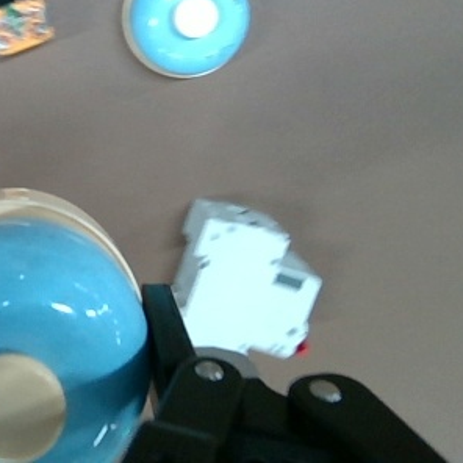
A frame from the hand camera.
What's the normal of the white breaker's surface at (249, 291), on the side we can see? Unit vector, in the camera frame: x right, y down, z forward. [0.22, 0.30, -0.93]
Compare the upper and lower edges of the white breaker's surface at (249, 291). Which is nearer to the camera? upper
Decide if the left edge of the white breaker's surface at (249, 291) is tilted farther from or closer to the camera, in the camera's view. closer
